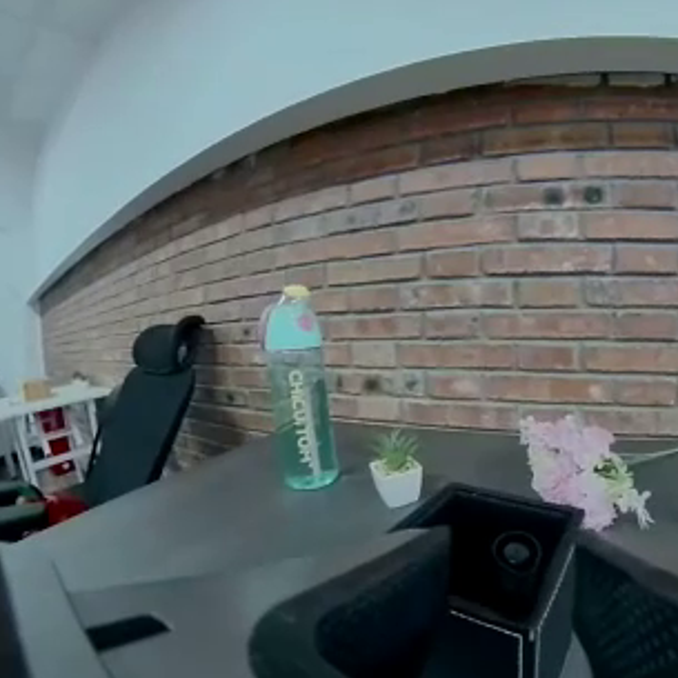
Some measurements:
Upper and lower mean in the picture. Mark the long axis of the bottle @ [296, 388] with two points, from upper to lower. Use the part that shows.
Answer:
[287, 285] and [313, 489]
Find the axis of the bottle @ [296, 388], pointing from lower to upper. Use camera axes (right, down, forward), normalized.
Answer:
[-0.08, -1.00, 0.00]
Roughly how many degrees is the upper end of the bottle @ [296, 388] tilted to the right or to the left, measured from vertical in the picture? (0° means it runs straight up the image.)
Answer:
to the left by 7 deg
